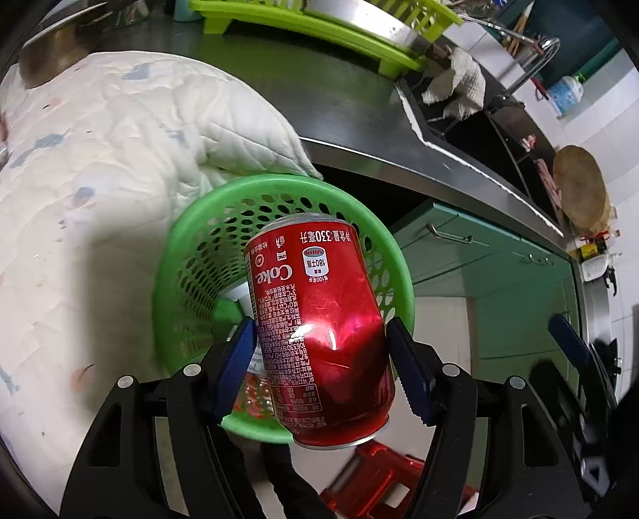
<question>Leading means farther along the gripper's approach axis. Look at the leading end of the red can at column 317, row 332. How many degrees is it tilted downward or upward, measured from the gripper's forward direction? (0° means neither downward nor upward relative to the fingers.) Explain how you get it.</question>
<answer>Ends: upper column 294, row 214; lower column 342, row 447
Axis, lower to upper (right, down, forward): x=-0.20, y=-0.95, z=0.25
Fingers: x=0.00, y=-0.27, z=0.96
Result: Upward by 60 degrees.</answer>
